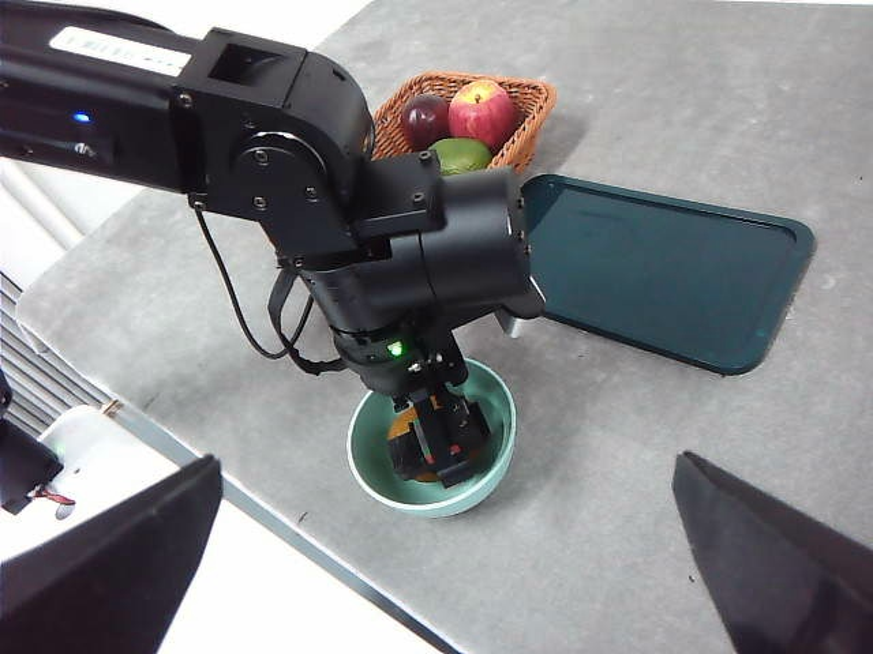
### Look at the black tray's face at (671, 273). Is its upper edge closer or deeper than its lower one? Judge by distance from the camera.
Deeper.

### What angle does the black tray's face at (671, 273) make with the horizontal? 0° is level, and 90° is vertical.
1°.

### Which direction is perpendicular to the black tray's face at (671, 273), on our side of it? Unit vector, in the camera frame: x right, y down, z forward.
[-0.28, -0.61, -0.74]

